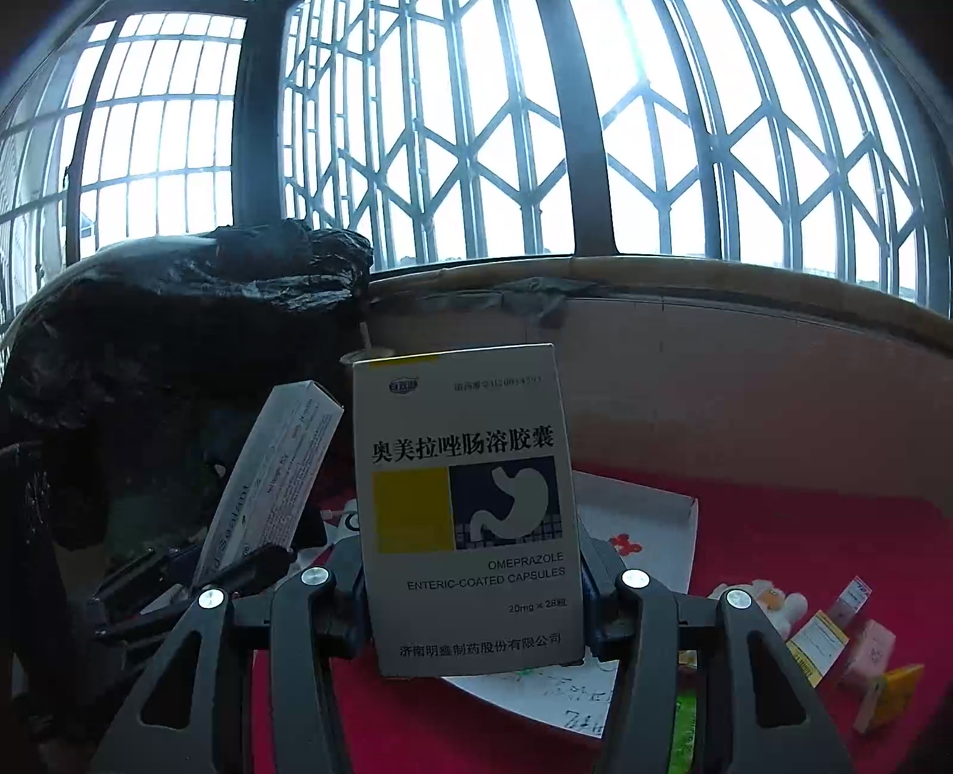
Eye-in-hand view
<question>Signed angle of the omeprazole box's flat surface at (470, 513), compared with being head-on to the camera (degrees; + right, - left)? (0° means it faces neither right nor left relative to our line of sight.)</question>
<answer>2</answer>
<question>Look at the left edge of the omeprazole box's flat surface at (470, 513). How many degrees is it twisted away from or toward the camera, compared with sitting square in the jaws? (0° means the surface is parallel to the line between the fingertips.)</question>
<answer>2 degrees toward</answer>
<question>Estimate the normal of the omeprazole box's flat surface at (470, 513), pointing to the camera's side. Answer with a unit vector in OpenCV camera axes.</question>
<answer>(0.06, -0.30, -0.95)</answer>
